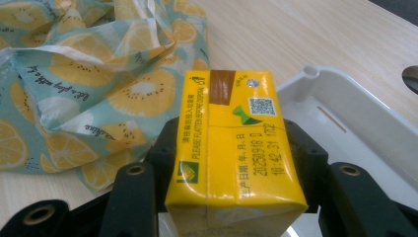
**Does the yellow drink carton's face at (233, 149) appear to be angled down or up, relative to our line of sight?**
up

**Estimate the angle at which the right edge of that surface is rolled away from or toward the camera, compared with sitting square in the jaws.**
2° toward

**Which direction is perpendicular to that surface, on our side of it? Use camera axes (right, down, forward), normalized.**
[-0.02, -0.57, -0.82]

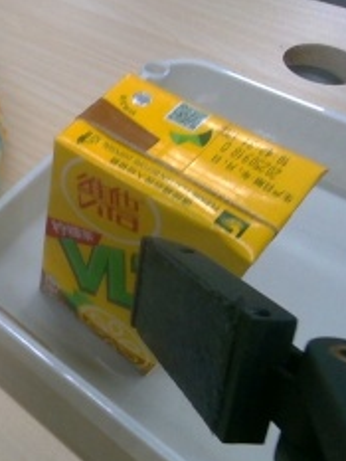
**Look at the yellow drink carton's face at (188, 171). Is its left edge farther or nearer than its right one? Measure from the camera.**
nearer

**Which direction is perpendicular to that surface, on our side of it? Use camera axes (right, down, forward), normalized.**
[0.24, -0.51, -0.82]

